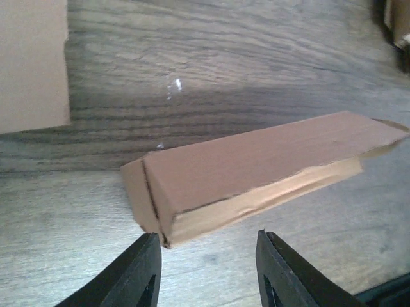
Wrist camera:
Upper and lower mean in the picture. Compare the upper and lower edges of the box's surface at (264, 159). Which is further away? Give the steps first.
Normal (right, down, forward): [0.05, -0.86, -0.51]
Result: The upper edge.
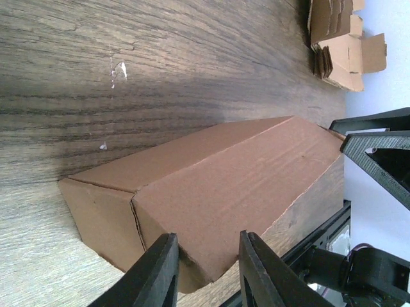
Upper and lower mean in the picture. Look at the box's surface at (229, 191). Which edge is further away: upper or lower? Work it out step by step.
Normal (right, down, forward): [0.26, -0.77, -0.58]
Result: The upper edge.
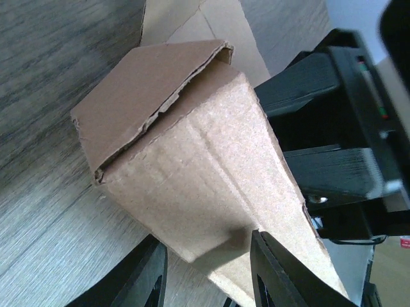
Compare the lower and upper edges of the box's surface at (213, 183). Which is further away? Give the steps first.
Normal (right, down, forward): [0.38, 0.36, -0.85]
Result: The lower edge.
